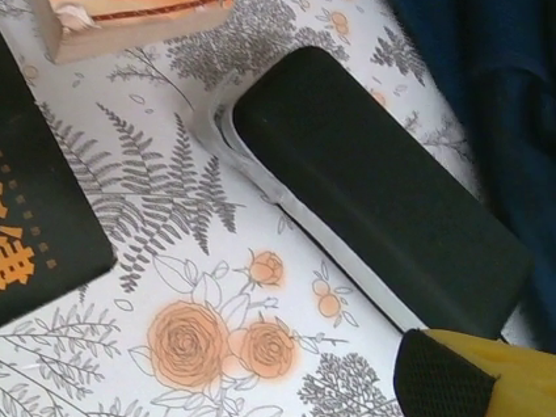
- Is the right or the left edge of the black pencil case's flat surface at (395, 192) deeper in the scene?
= the right edge
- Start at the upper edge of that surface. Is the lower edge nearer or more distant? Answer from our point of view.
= nearer
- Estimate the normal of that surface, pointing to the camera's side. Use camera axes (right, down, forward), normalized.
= (0.44, -0.23, -0.87)
